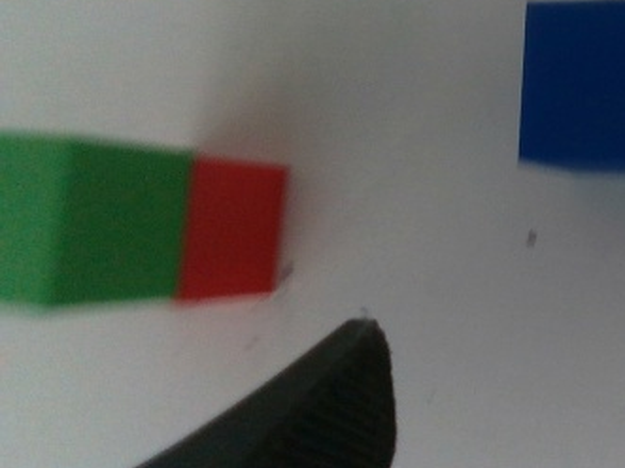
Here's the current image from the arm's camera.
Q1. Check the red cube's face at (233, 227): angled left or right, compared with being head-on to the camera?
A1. Right.

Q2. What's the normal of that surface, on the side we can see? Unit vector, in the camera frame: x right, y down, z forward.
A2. x=0.84, y=0.09, z=-0.53

